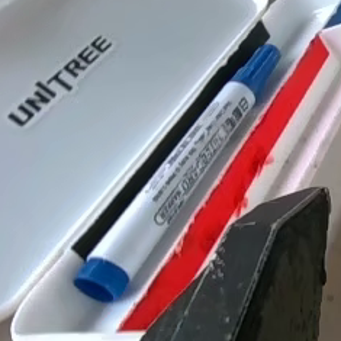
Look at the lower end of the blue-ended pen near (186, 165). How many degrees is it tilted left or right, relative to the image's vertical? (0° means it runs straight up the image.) left by 37 degrees
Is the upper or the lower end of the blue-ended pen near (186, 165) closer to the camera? lower
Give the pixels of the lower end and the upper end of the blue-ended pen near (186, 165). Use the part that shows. (89, 296) and (274, 47)
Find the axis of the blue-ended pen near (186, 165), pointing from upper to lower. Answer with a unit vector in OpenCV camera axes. (-0.52, 0.74, -0.43)
